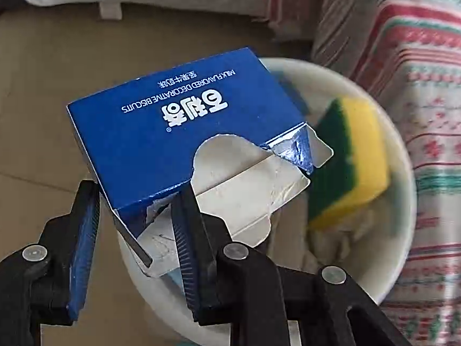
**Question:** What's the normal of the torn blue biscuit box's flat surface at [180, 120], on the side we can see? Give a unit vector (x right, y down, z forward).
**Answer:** (0.34, -0.36, -0.87)

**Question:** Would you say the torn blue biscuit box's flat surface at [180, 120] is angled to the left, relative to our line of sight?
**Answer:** No

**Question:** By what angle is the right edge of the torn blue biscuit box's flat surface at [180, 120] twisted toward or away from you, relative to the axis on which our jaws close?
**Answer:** Away from me by 4 degrees

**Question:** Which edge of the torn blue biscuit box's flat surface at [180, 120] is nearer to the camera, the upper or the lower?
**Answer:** The lower edge

